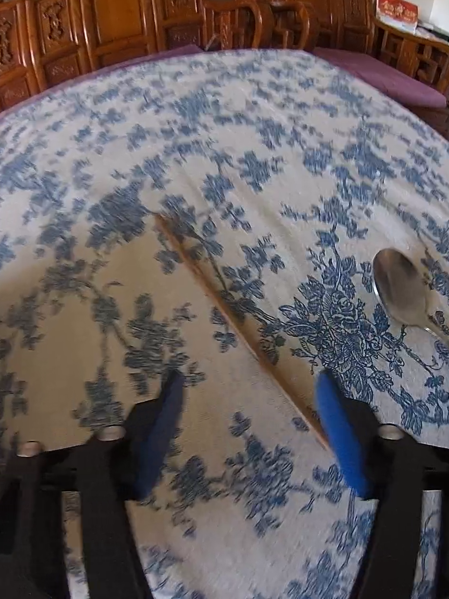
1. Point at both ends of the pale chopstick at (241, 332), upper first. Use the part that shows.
(154, 214) and (331, 446)
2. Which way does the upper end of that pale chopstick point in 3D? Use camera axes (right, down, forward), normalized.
x=-0.56, y=-0.73, z=0.41
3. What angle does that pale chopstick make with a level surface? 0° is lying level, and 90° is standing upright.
1°
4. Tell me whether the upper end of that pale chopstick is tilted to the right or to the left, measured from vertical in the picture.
To the left
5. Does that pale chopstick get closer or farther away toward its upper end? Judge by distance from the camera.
Farther away
